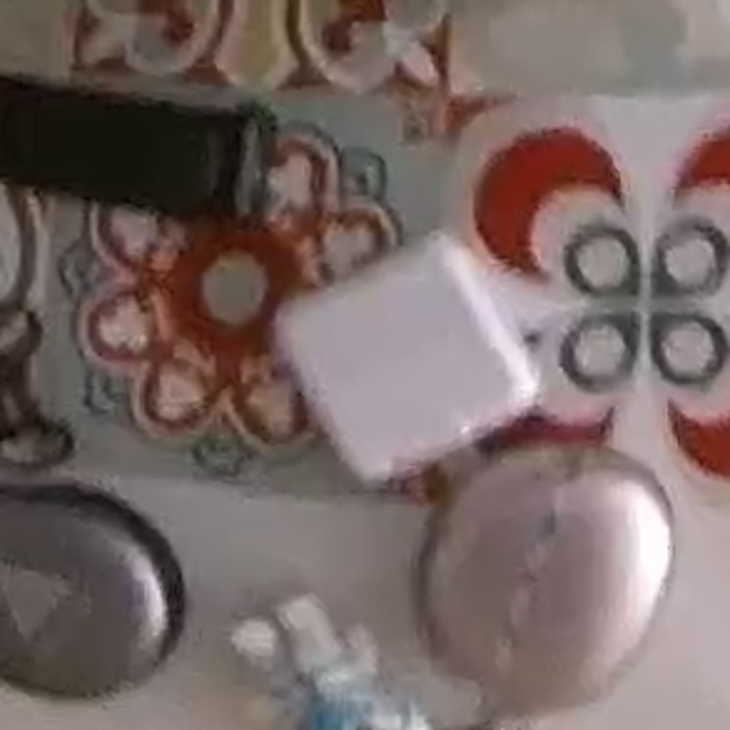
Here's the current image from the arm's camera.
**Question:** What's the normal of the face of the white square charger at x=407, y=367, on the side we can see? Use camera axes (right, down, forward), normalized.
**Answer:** (-0.15, 0.03, -0.99)

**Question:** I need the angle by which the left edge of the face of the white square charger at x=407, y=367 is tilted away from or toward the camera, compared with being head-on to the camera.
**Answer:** 7 degrees away

